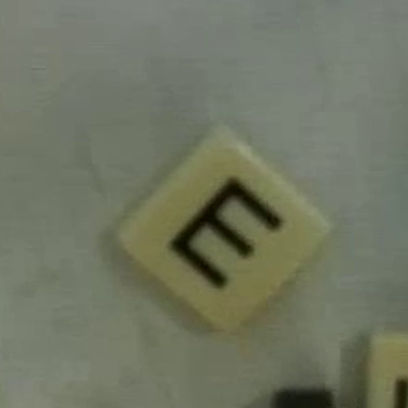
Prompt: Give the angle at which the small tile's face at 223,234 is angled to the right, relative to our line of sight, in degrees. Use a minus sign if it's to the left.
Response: -1

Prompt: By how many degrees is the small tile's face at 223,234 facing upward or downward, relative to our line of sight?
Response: 14° downward

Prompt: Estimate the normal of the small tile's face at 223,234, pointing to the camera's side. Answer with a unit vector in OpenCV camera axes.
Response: (-0.04, 0.22, -0.98)

